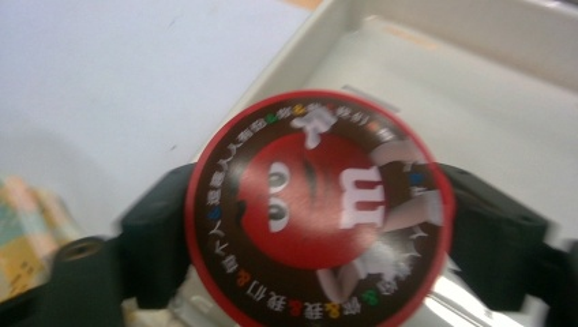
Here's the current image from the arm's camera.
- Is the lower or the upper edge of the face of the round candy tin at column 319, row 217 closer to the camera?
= Lower.
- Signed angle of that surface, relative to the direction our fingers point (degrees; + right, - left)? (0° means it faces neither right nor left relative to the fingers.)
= -3
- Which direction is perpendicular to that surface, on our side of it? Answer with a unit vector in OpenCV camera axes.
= x=-0.04, y=-0.35, z=-0.94
